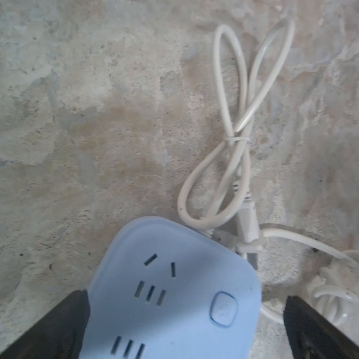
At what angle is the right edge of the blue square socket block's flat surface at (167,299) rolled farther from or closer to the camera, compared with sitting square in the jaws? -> 19° farther from the camera
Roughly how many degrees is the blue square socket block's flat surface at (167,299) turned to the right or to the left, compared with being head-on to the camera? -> 16° to the right
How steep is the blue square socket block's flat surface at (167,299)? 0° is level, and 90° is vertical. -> 1°
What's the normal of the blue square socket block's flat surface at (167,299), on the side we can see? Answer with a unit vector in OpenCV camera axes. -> x=0.30, y=-0.08, z=-0.95
